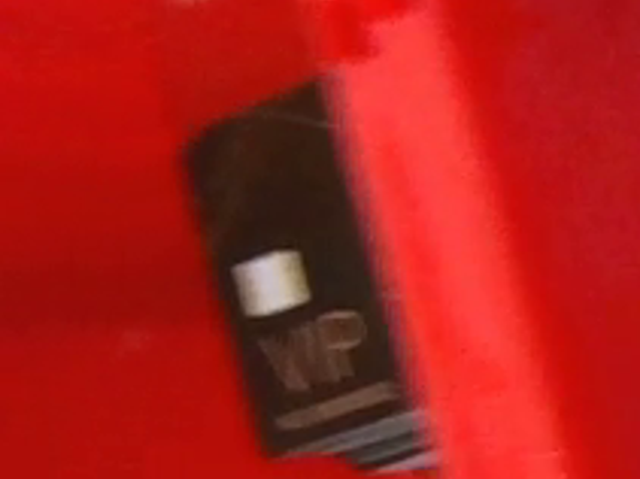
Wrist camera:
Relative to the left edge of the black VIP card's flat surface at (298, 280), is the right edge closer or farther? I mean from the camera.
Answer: Closer.
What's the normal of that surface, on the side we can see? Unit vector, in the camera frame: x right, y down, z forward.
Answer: x=-0.78, y=0.05, z=-0.62
